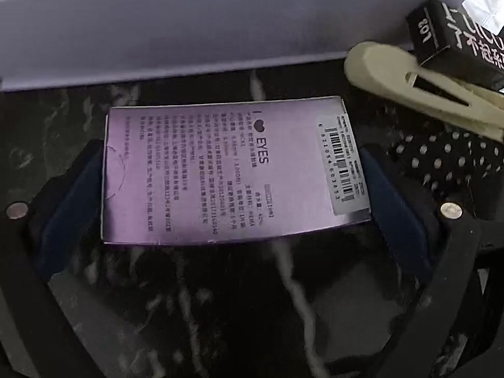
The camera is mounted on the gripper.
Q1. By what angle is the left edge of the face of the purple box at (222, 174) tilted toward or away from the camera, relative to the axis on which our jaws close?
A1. 4° toward

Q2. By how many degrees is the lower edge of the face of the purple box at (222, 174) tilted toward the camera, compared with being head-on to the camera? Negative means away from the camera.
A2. 8

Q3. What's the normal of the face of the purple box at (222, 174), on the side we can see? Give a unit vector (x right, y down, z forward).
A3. x=0.15, y=-0.10, z=-0.98

